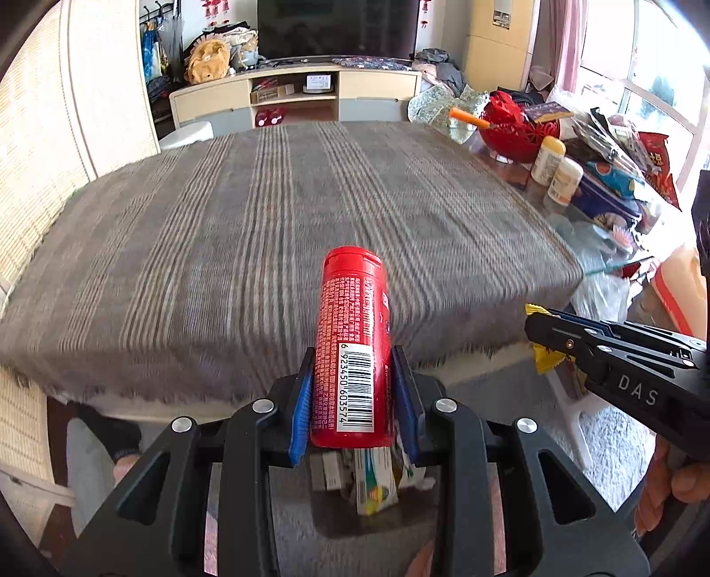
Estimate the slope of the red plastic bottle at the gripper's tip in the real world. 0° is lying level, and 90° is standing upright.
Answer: 4°
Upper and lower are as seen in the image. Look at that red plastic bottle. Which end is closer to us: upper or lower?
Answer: lower
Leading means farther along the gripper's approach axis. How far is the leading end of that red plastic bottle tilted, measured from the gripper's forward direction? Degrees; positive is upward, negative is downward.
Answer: 39
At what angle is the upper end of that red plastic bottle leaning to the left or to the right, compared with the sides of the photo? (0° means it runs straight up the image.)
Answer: 0°
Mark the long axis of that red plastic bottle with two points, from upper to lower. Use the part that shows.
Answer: (352,246) and (353,448)
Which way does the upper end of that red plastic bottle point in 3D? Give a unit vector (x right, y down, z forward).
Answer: x=-0.01, y=-0.82, z=0.58
